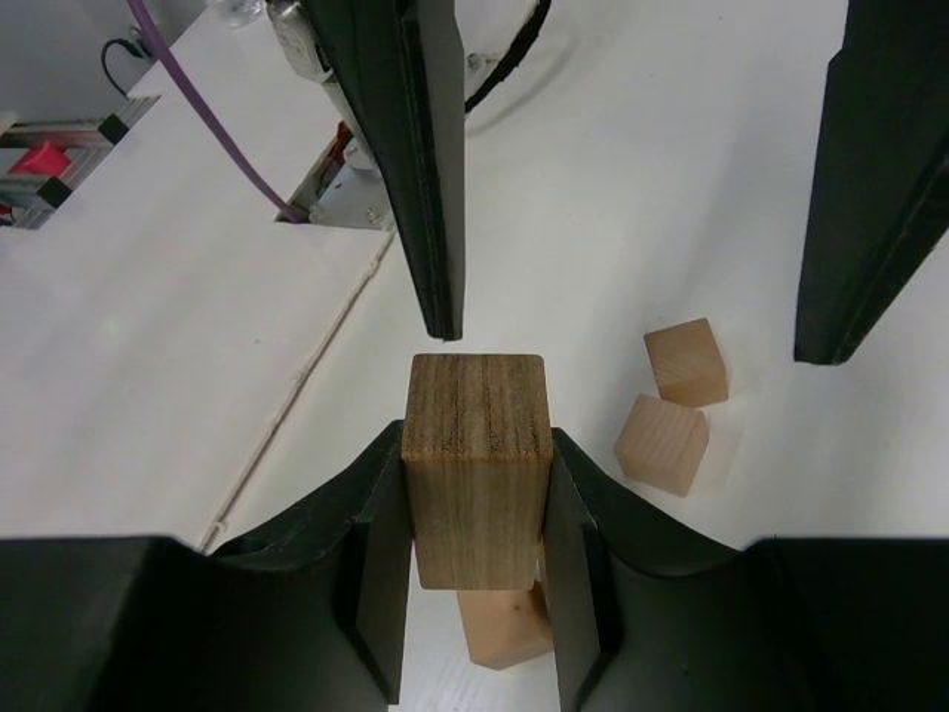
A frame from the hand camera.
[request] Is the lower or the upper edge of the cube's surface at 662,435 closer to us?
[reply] Lower
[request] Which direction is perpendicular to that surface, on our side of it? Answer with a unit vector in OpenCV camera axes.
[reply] (-0.37, -0.51, -0.78)
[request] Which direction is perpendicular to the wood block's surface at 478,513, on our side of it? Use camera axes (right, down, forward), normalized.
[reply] (-0.01, 0.68, -0.73)
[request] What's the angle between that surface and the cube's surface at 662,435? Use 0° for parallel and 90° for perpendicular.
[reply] 77°
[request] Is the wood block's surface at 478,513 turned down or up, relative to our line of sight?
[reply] Down
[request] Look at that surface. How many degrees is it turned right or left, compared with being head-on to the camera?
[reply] 0°
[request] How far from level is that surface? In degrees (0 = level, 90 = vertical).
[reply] 78°
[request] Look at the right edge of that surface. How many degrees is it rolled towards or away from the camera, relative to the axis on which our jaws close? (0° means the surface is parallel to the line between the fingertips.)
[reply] 0°
